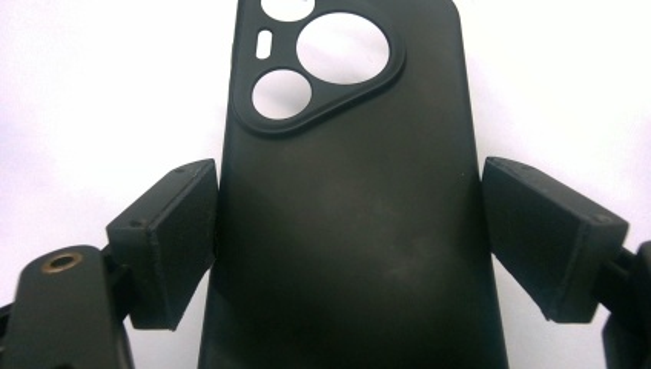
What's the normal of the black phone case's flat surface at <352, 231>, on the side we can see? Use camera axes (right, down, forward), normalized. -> (-0.03, -0.26, -0.96)
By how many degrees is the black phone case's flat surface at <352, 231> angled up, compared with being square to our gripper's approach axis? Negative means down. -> 33
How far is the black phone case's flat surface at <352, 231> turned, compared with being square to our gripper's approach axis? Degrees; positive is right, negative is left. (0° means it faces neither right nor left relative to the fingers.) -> -3
